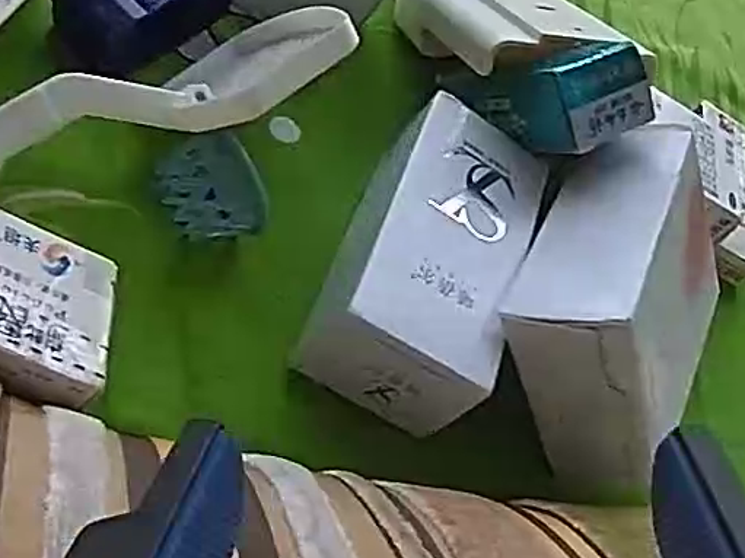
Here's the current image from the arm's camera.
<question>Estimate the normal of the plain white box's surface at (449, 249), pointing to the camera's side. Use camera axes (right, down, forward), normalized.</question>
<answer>[0.46, -0.42, -0.78]</answer>
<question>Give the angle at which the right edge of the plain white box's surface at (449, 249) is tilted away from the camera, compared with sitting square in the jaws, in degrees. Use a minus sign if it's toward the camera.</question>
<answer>30</answer>
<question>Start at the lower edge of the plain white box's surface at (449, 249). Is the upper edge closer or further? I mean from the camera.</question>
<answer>Further</answer>
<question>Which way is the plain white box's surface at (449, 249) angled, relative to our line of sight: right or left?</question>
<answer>Right</answer>
